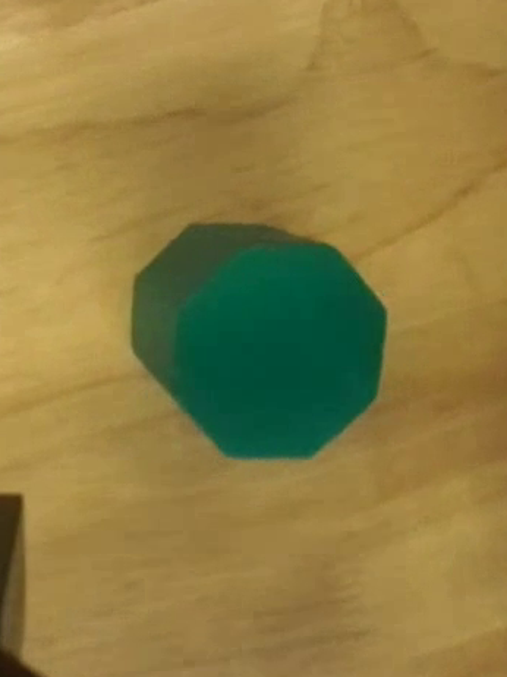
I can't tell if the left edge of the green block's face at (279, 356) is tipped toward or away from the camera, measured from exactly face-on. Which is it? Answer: toward the camera
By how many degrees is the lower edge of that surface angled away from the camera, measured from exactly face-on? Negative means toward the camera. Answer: 16
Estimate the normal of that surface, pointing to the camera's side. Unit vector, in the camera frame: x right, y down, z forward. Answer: x=0.23, y=0.26, z=-0.94
